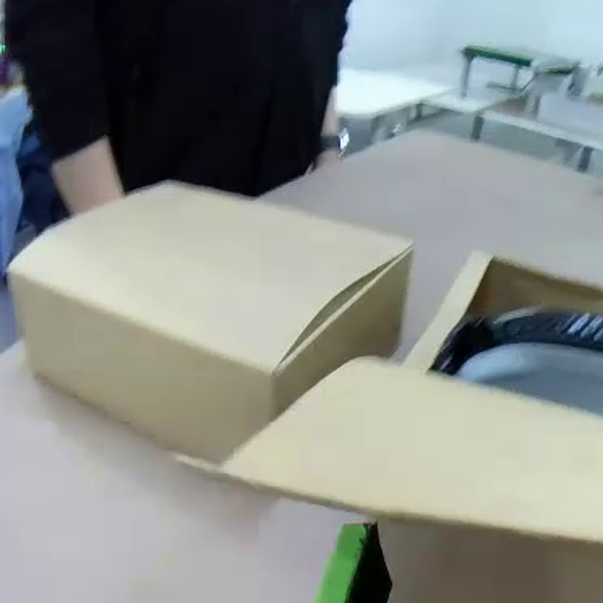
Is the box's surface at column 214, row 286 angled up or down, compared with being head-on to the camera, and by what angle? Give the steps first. Normal (right, down, forward): x=0.01, y=-0.86, z=-0.51
Result: Up by 61 deg.
